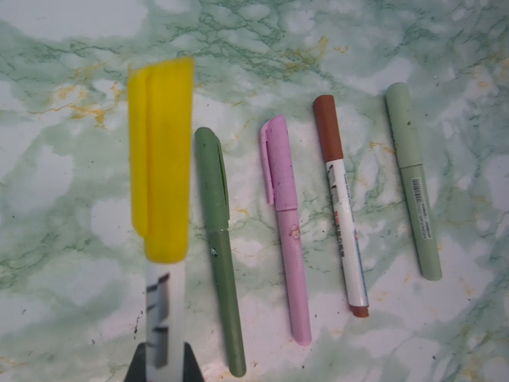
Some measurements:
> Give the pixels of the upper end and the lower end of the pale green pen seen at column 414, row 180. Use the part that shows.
column 395, row 83 and column 432, row 280
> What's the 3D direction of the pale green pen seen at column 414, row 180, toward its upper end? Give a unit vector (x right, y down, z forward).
[-0.19, -0.98, 0.00]
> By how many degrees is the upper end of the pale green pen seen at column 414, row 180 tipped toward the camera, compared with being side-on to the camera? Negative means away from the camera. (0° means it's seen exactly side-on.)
3
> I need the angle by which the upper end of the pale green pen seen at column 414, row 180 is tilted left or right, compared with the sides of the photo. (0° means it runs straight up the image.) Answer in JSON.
{"direction": "left", "degrees": 11}
